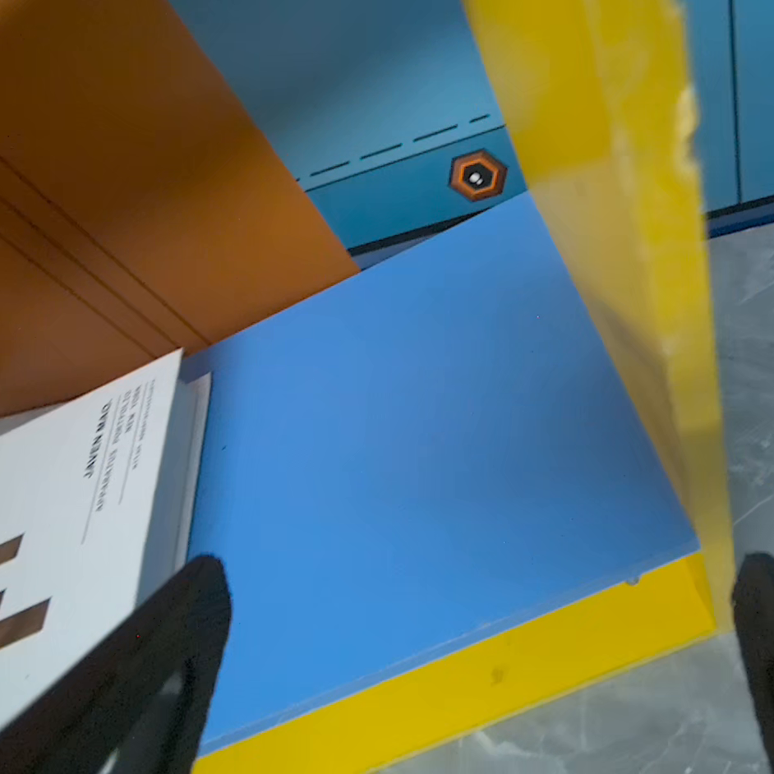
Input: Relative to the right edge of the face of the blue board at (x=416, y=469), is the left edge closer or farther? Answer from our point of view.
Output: Farther.
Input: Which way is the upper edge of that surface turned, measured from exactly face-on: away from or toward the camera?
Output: Away from the camera.
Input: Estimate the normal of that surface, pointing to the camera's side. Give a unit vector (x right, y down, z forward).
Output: [-0.47, -0.49, -0.73]
